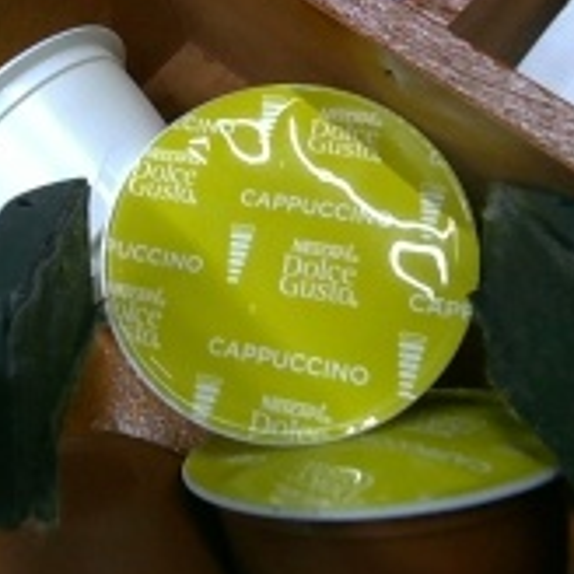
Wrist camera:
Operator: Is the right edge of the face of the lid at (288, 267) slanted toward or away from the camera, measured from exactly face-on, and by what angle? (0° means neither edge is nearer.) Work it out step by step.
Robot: Normal (right, down, forward): (-0.05, -0.22, -0.97)
Result: toward by 3°
